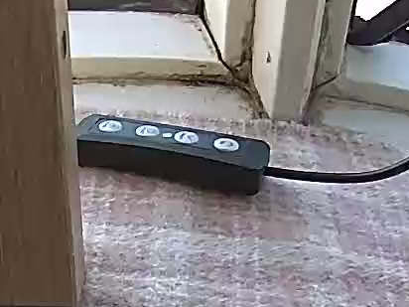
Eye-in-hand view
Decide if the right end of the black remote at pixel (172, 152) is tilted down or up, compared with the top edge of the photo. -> down
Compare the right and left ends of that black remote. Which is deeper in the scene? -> left
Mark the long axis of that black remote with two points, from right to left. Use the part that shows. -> (269, 173) and (74, 137)
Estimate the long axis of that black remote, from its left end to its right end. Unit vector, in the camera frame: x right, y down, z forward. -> (0.96, 0.18, -0.20)
